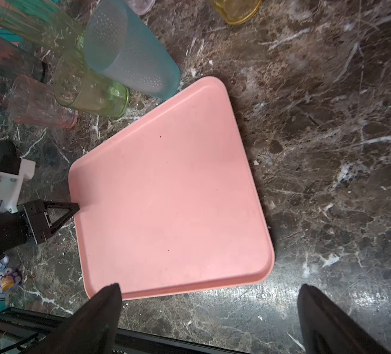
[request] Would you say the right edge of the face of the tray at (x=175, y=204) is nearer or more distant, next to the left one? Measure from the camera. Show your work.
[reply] Normal (right, down, forward): x=-0.51, y=-0.05, z=-0.86
Result: Nearer
